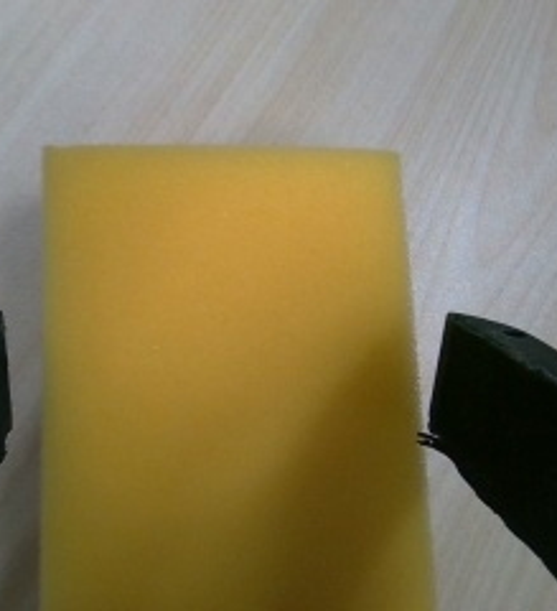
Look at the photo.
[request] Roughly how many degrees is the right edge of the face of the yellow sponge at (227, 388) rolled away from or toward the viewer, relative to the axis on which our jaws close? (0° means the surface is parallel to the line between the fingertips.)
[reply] Away from the viewer by 4°
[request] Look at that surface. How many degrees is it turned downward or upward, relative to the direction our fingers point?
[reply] Upward by 25°
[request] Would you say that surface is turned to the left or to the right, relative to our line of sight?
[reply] To the right
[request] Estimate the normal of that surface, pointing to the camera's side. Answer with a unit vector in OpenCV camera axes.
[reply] (0.25, -0.11, -0.96)
